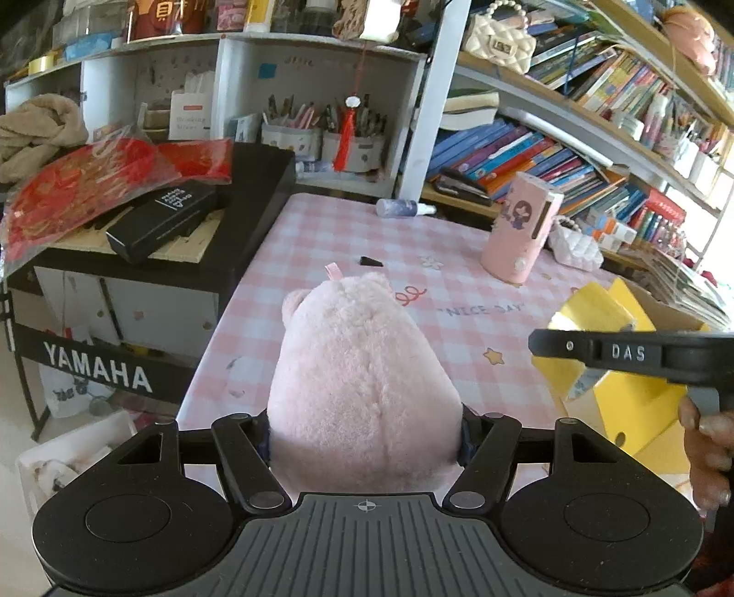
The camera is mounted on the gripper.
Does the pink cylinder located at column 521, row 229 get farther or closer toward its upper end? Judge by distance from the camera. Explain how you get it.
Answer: Ends: upper column 542, row 179; lower column 498, row 278
Axis, lower to upper (right, down, forward): [0.20, -0.78, -0.60]
Result: closer
